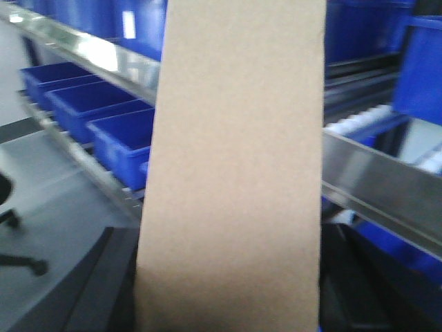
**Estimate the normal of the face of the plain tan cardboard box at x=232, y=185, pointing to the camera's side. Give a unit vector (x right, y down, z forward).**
[-0.04, -0.12, -0.99]

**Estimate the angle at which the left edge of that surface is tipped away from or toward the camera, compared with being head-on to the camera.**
0°.

